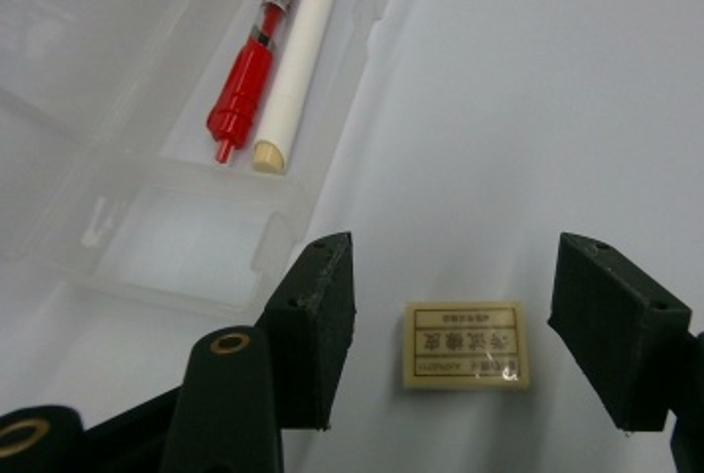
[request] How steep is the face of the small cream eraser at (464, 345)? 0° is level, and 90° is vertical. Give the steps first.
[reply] Normal (right, down, forward): [-0.23, -0.28, -0.93]
Up: [-0.21, -0.41, -0.89]
Result: 8°
